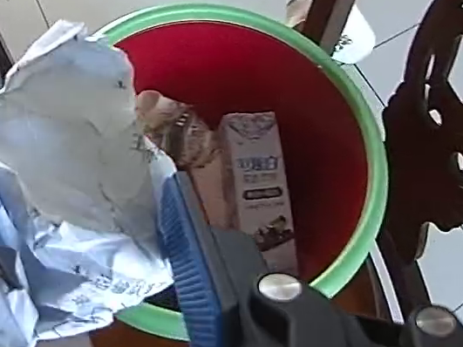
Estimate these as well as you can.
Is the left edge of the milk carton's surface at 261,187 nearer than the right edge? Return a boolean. True
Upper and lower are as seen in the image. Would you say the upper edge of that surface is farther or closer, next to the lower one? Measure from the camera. Farther
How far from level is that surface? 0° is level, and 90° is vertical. 12°
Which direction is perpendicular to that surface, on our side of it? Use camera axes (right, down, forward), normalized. [0.27, -0.26, -0.93]
